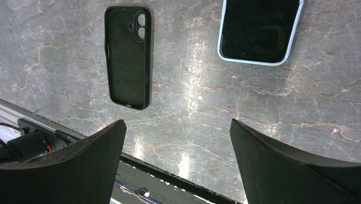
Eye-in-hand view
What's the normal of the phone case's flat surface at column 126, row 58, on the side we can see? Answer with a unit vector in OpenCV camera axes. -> [-0.41, 0.30, -0.86]
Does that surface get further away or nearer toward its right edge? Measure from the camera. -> Nearer
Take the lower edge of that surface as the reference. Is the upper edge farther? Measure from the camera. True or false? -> False
